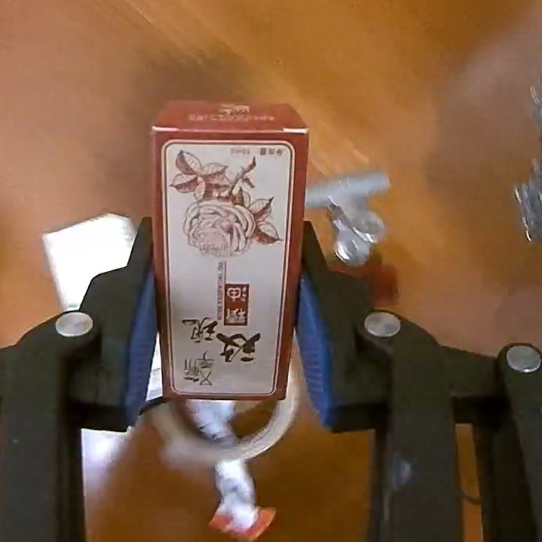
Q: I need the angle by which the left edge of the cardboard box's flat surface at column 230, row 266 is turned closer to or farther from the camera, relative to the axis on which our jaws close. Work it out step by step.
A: Normal (right, down, forward): x=0.09, y=0.45, z=-0.89
Line between the fingertips: x=0.99, y=-0.02, z=0.13
Result: 2° farther
